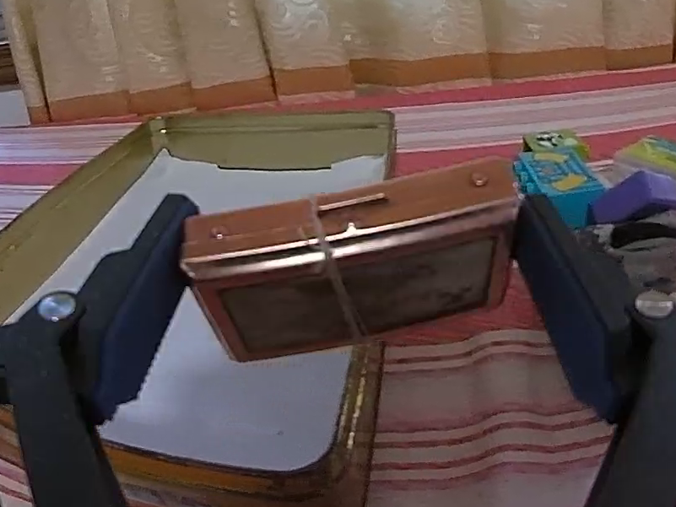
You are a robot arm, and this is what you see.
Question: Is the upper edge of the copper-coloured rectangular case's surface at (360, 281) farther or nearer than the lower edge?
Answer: nearer

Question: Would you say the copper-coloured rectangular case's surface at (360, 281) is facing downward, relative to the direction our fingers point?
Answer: yes

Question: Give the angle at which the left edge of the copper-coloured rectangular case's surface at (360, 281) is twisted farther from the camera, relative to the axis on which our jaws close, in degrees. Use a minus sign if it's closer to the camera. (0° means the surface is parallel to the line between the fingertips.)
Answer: -10

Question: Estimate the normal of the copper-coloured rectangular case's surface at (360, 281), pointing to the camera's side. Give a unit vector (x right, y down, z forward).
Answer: x=0.15, y=0.70, z=-0.70

